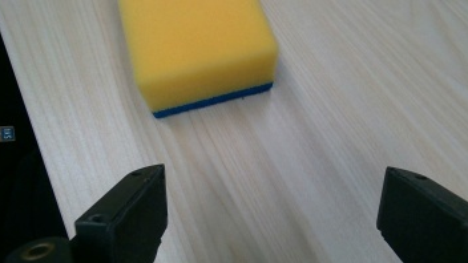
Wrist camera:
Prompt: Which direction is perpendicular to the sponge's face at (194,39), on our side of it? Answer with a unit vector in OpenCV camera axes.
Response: [0.00, -0.38, -0.92]

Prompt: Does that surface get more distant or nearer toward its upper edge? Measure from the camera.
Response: More distant

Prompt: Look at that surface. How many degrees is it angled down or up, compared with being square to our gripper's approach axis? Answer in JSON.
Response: {"direction": "up", "degrees": 35}

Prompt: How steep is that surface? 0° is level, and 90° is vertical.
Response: 1°

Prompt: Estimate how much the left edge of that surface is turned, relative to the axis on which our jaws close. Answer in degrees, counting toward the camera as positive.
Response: 1

